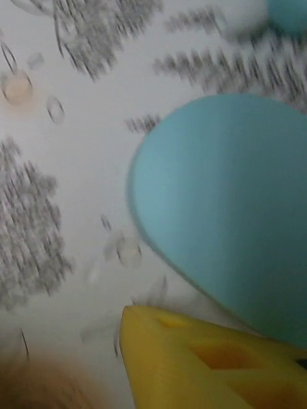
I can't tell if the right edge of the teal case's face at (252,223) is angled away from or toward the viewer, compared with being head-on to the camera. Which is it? away from the viewer
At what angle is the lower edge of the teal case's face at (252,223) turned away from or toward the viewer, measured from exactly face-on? 2 degrees toward the viewer
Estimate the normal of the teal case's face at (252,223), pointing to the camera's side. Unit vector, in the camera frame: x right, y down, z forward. [0.11, -0.08, -0.99]
